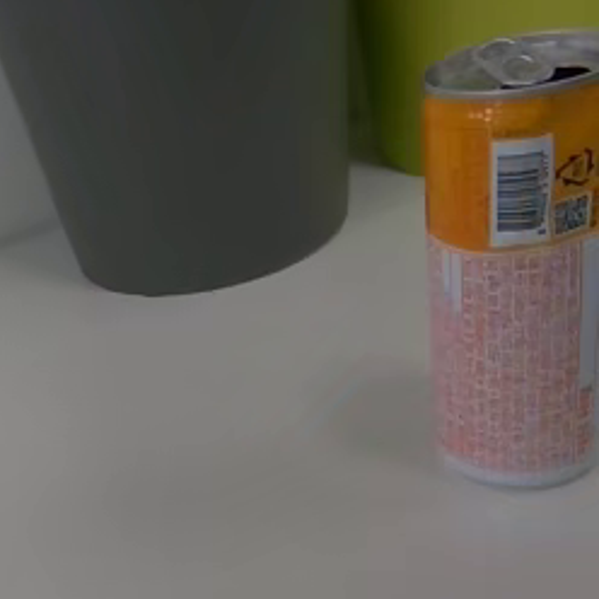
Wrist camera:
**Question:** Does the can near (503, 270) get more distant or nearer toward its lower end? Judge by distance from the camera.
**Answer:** more distant

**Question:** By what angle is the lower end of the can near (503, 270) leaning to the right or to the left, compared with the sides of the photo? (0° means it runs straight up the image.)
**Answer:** 1 degree to the right

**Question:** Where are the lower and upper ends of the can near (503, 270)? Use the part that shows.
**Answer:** (506, 486) and (499, 39)

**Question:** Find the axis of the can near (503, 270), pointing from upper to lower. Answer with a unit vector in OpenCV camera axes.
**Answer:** x=0.14, y=0.89, z=0.44

